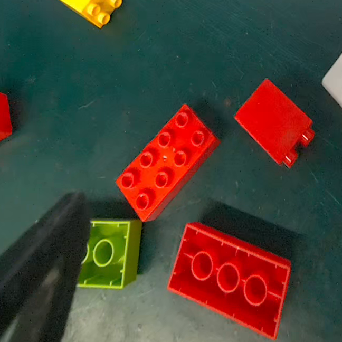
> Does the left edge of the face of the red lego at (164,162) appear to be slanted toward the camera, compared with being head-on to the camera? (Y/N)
N
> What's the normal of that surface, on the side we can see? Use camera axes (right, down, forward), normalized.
x=-0.31, y=-0.03, z=-0.95
